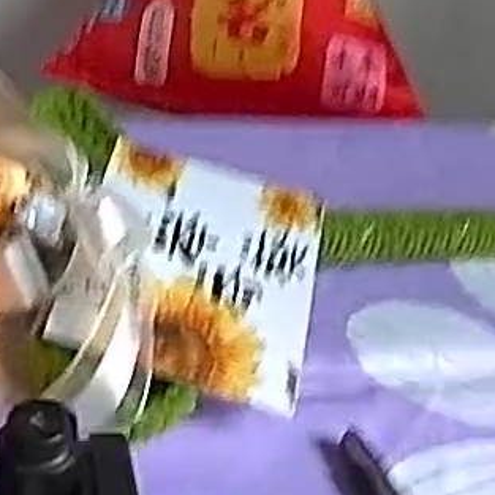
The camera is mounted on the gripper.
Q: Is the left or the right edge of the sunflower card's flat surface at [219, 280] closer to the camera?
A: The left edge.
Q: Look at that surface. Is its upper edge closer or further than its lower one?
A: Further.
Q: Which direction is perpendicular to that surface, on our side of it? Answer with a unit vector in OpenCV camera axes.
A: [0.28, -0.66, -0.69]
